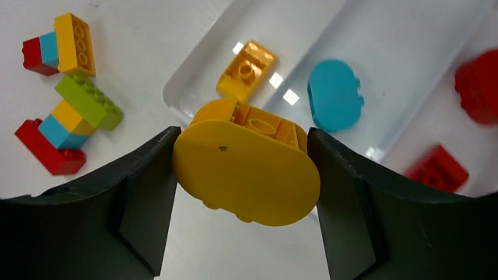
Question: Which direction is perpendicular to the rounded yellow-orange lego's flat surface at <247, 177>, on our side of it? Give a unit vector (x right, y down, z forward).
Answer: [-0.10, 0.45, -0.89]

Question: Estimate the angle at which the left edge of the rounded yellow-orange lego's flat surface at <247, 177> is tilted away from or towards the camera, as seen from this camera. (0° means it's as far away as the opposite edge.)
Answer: Away from the camera by 7 degrees

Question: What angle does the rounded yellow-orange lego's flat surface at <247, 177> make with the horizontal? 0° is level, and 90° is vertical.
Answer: 29 degrees

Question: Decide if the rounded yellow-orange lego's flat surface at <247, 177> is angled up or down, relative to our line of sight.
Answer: Down

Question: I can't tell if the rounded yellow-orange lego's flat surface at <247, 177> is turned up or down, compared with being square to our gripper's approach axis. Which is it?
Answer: Up

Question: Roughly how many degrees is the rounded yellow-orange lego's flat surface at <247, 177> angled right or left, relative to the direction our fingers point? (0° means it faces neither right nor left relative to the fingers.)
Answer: Left by 7 degrees

